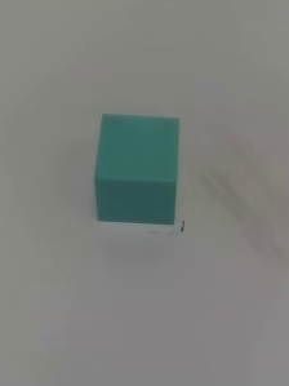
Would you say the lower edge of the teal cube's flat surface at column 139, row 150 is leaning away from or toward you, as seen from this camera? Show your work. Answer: Normal (right, down, forward): [-0.01, -0.53, -0.85]
Result: toward me
